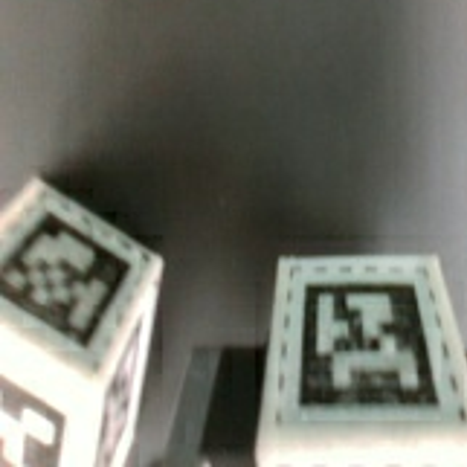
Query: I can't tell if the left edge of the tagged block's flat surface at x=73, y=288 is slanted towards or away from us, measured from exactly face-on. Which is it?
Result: Towards
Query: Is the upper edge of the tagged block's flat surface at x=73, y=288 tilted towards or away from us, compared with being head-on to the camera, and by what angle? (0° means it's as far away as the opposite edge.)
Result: Away by 54°
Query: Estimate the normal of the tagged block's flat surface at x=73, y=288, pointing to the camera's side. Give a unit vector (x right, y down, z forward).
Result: x=0.30, y=-0.83, z=-0.47
